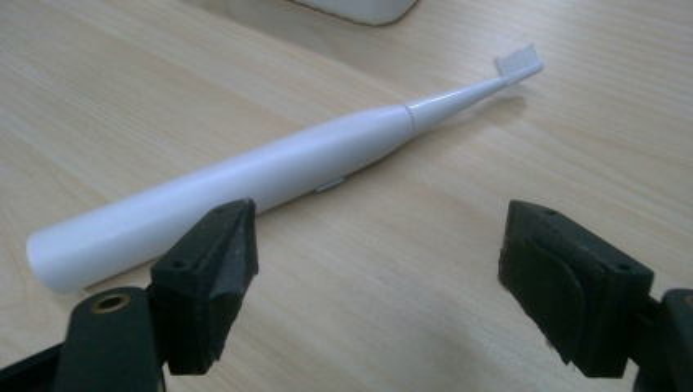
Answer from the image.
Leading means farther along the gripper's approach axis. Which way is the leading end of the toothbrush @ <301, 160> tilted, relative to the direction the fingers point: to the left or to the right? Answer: to the right
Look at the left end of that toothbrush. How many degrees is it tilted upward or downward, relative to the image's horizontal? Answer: 21° downward
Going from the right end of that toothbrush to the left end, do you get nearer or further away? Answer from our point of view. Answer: nearer
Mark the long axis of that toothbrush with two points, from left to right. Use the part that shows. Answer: <31, 266> and <543, 66>
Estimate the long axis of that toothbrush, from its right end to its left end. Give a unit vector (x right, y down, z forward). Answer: (-0.90, 0.38, -0.23)
